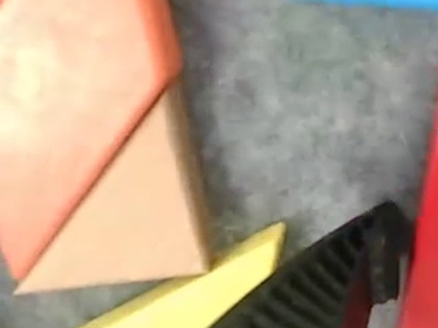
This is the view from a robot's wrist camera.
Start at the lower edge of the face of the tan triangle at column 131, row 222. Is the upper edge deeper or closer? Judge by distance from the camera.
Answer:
closer
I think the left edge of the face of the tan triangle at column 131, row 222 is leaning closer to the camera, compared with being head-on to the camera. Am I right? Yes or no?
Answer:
no
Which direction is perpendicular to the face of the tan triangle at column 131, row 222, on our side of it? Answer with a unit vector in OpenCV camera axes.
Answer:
(-0.24, 0.39, -0.89)
